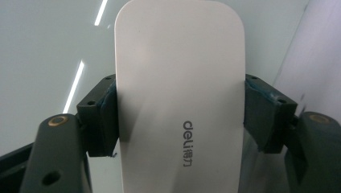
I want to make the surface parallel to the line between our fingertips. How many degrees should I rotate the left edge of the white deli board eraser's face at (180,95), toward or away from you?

turn it 5 degrees away from me

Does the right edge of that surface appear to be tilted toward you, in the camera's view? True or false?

false

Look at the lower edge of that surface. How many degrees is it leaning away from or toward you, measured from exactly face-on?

6 degrees away from me

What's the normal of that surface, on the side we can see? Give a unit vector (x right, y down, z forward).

[0.08, 0.11, -0.99]

